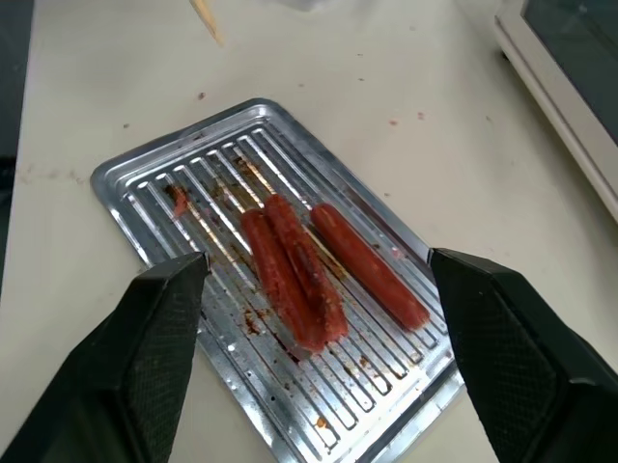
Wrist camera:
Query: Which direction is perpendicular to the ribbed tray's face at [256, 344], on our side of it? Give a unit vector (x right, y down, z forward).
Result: [0.12, -0.49, -0.87]
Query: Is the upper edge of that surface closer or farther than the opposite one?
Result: Farther.
